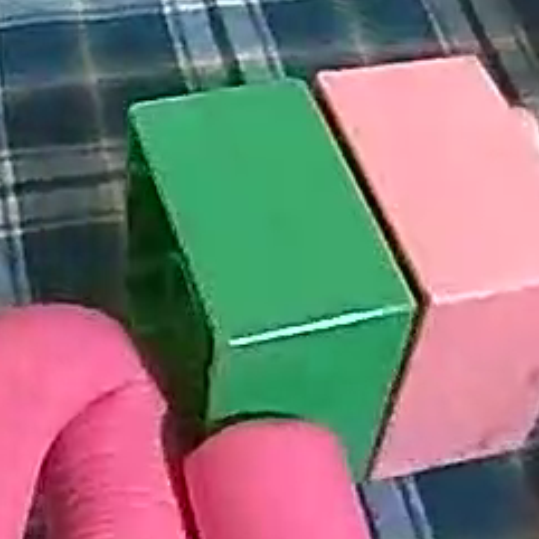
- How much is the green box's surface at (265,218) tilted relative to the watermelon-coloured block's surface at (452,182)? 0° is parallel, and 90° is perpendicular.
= 1°
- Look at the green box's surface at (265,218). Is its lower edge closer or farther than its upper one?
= closer
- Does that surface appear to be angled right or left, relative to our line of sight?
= right
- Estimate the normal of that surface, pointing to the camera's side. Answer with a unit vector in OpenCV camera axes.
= x=0.12, y=-0.62, z=-0.78
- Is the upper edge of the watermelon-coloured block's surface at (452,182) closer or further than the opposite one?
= further
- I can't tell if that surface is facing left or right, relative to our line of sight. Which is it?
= right
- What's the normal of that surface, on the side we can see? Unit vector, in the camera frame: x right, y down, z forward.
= x=0.14, y=-0.62, z=-0.78
